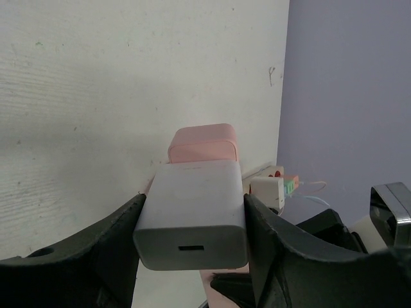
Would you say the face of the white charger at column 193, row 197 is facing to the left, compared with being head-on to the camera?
yes
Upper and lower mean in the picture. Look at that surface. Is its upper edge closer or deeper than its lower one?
deeper
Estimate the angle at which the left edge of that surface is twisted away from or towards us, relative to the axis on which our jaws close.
away by 6 degrees
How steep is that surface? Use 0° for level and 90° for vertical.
85 degrees
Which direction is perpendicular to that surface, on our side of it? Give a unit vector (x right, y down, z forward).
x=-0.11, y=-0.87, z=-0.49
